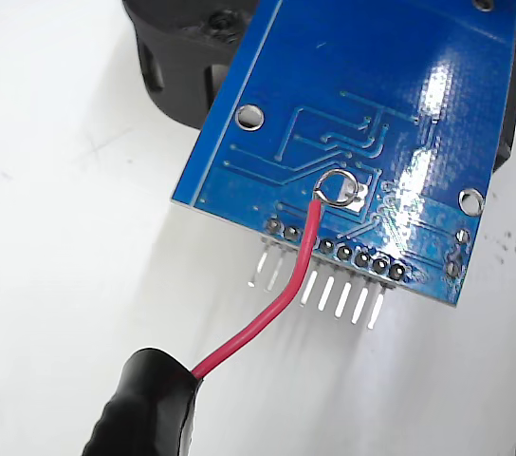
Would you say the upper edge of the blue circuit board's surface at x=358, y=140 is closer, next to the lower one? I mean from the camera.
No
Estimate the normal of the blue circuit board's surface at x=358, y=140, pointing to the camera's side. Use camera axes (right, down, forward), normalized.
x=0.05, y=-0.29, z=-0.95
